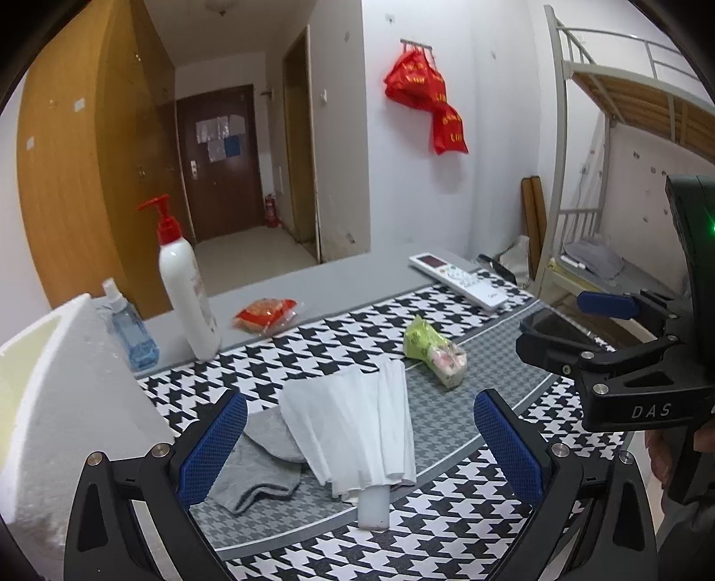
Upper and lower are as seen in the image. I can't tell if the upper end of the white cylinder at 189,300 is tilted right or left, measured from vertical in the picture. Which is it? Left
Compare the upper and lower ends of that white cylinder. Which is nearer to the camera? The upper end
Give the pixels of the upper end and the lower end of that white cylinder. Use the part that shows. 171,241 and 212,358
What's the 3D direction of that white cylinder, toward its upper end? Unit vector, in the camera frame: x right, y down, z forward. [-0.07, -0.89, -0.44]
